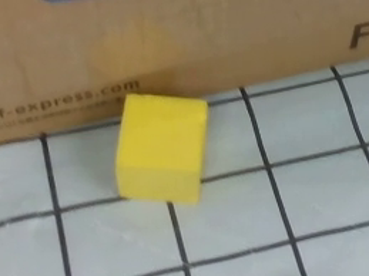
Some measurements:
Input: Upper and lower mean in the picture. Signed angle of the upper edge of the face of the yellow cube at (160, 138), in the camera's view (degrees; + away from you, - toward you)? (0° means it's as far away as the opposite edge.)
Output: 28
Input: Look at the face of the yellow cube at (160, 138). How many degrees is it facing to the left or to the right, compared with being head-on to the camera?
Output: 2 degrees to the left
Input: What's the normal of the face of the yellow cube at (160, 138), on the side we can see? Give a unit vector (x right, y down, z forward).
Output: (-0.01, -0.46, -0.89)
